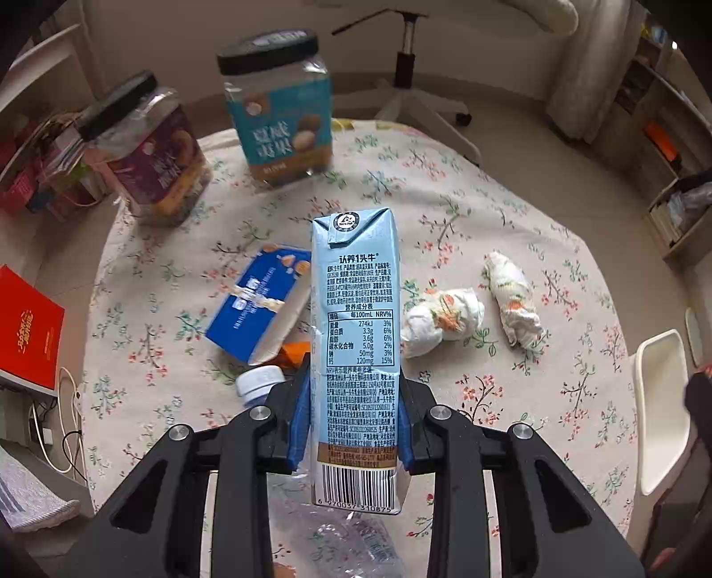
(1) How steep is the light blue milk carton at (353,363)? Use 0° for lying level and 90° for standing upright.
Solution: 10 degrees
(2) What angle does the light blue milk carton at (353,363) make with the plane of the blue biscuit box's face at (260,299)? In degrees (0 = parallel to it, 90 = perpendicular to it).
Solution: 17 degrees
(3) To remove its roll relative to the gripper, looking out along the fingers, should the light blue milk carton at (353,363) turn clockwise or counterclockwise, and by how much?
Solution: turn it clockwise by 2 degrees
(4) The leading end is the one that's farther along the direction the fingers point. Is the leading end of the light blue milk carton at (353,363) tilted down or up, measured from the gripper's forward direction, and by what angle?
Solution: up by 61 degrees
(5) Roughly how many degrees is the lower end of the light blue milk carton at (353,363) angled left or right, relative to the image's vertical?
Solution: right by 1 degree
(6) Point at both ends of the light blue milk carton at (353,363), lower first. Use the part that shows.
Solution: (357,516) and (349,209)
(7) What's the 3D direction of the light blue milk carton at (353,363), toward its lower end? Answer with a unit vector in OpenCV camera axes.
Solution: x=0.03, y=0.97, z=-0.26
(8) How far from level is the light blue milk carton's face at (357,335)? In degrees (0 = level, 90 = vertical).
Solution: 16 degrees
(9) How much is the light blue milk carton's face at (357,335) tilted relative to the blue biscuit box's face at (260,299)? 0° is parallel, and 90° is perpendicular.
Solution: 18 degrees
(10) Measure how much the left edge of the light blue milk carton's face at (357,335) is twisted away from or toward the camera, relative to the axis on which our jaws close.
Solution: away by 12 degrees
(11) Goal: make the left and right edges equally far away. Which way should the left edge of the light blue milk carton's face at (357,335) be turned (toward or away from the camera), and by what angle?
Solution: turn it toward the camera by 10 degrees
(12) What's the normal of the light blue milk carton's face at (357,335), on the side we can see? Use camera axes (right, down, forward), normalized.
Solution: x=-0.18, y=-0.24, z=-0.95
